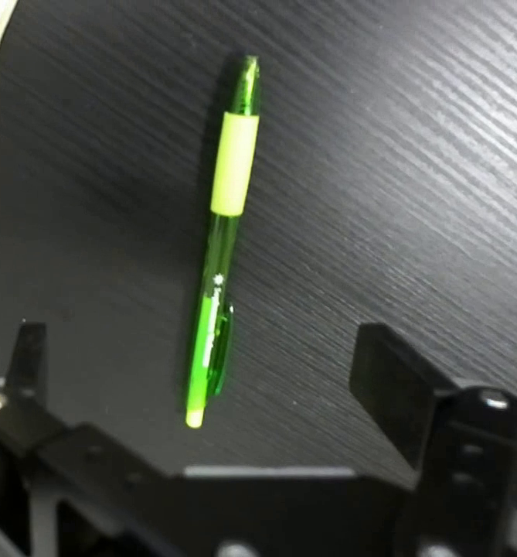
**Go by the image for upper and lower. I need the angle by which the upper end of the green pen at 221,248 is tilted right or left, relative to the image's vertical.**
Right by 8°.

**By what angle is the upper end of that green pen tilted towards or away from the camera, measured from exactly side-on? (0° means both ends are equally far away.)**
Towards by 26°.

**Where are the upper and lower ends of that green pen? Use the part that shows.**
248,56 and 196,429

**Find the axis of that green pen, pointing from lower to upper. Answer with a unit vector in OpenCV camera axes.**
x=0.15, y=-0.89, z=-0.44

